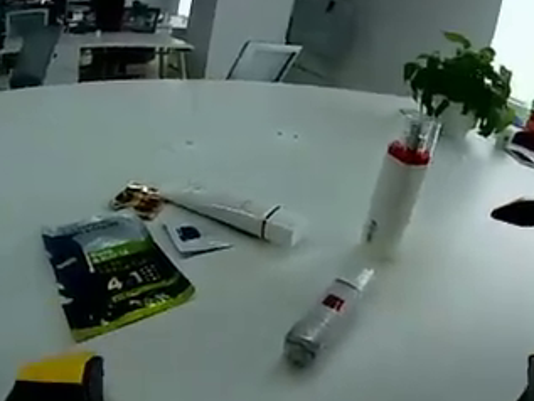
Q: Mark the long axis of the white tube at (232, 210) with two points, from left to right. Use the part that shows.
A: (162, 187) and (303, 233)
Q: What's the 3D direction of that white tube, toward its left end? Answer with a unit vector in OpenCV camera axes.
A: (-0.87, -0.25, 0.42)
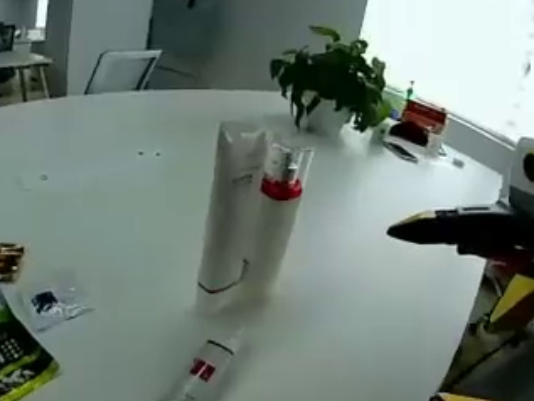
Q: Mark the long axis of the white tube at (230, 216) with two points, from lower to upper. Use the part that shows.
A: (213, 310) and (246, 123)
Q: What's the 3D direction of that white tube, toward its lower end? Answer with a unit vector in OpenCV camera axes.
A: (-0.20, 0.89, 0.41)
